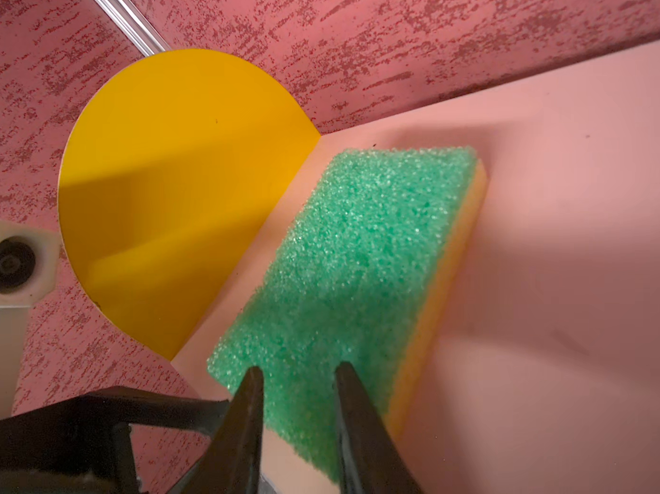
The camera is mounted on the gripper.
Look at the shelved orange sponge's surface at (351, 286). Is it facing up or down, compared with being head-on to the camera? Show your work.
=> Normal (right, down, forward): [-0.45, -0.53, -0.72]
Result: up
